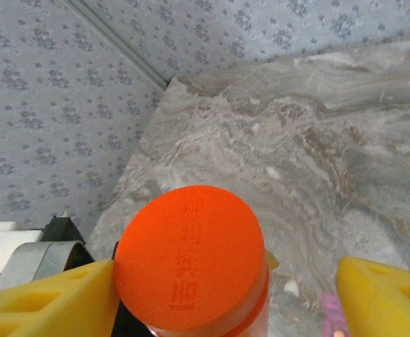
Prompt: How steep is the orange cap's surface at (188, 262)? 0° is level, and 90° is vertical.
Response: 28 deg

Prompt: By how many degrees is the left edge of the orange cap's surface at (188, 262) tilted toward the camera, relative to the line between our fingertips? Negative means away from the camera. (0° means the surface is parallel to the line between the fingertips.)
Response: -6

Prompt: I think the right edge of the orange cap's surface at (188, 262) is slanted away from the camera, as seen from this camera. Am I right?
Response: no

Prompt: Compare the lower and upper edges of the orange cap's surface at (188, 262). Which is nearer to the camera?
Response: lower

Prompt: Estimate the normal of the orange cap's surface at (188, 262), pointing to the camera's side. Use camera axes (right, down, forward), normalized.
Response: x=-0.17, y=-0.66, z=-0.73

